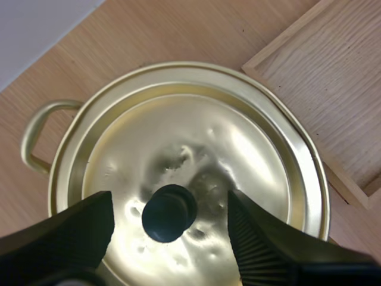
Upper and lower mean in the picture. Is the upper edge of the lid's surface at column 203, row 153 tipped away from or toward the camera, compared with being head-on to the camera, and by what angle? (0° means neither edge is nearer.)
toward the camera by 3°
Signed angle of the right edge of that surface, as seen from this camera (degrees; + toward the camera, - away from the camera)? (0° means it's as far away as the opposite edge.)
4
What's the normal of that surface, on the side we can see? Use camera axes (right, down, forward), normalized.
(-0.13, 0.01, -0.99)
